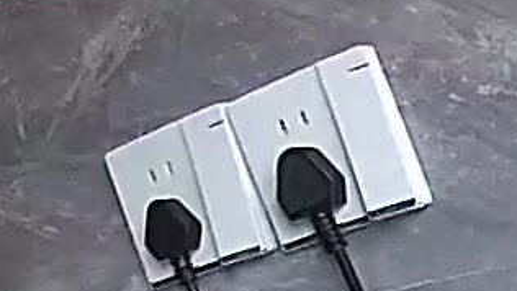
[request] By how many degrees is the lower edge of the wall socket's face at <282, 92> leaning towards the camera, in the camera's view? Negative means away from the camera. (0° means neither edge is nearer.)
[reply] 4
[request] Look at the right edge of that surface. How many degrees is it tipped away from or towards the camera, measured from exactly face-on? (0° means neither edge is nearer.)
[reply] towards the camera by 33 deg
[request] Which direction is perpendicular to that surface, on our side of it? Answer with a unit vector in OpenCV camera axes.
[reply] [-0.57, 0.00, -0.82]
